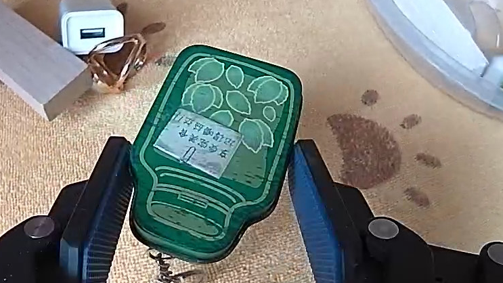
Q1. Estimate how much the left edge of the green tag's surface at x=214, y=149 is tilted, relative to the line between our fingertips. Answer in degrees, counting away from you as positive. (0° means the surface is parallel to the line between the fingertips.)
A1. -4

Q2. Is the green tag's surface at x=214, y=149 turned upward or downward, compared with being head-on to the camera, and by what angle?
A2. 26 degrees up.

